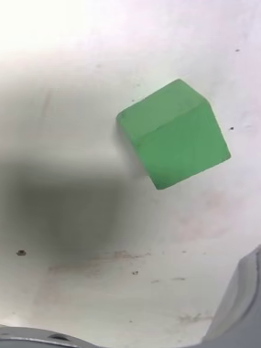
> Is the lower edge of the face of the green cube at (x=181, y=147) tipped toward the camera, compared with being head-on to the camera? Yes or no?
No
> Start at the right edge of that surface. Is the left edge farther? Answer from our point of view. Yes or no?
No
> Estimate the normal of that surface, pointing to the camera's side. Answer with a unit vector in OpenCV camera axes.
x=0.22, y=0.49, z=-0.85
